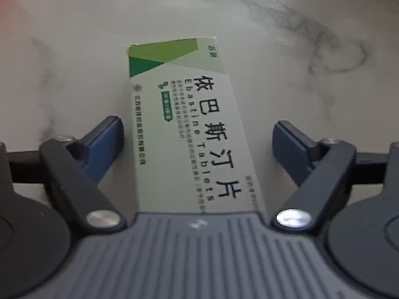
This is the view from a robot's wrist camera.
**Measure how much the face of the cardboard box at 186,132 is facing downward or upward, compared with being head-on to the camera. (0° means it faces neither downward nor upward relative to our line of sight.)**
25° up

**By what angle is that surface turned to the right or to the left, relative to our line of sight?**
4° left

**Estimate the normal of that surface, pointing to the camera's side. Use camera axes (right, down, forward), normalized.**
(-0.03, -0.37, -0.93)

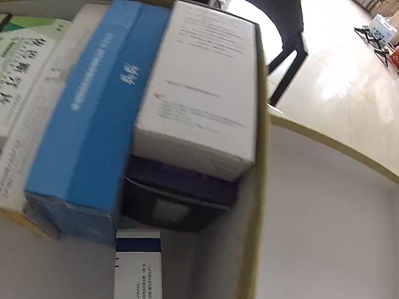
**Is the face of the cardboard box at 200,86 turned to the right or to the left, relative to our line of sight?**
right

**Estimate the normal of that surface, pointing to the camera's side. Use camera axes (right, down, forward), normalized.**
(0.28, -0.46, -0.85)

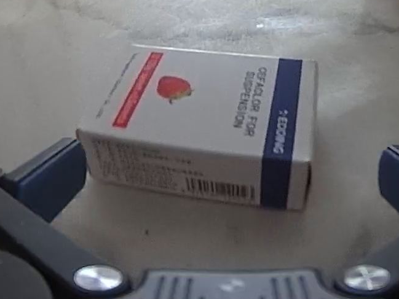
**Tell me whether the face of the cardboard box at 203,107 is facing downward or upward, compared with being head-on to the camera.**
up

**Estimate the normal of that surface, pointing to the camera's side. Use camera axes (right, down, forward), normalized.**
(-0.06, -0.69, -0.72)

